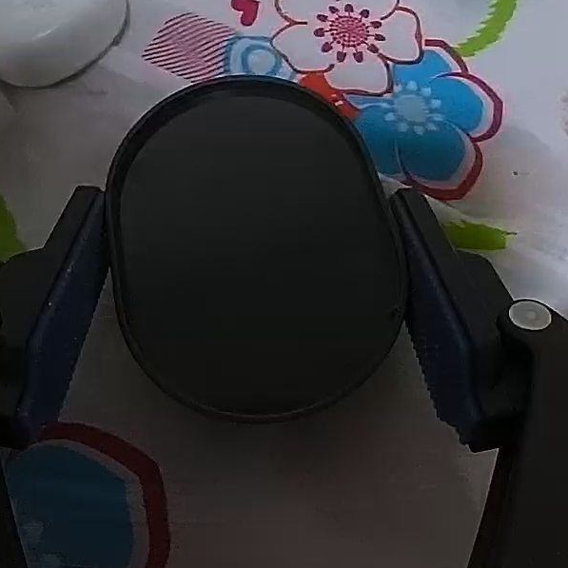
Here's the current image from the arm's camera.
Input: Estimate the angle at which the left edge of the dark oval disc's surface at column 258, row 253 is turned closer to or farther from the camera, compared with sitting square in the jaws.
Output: Farther from the camera by 5°
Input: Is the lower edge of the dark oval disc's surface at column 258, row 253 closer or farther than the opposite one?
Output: Closer
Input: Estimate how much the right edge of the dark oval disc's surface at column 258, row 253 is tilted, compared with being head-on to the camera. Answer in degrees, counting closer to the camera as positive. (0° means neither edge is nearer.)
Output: 4
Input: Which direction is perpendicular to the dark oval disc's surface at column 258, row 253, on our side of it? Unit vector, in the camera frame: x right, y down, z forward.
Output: (-0.03, -0.30, -0.95)
